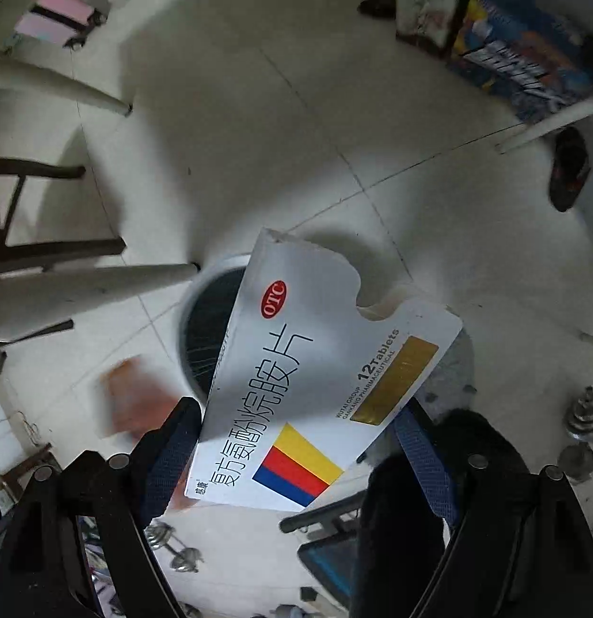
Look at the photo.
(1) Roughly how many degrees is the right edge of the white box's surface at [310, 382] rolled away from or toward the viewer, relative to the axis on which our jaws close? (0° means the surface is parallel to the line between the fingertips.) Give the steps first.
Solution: Normal (right, down, forward): (0.06, 0.37, -0.93)
Line between the fingertips: (1.00, 0.00, 0.00)
Result: away by 3 deg
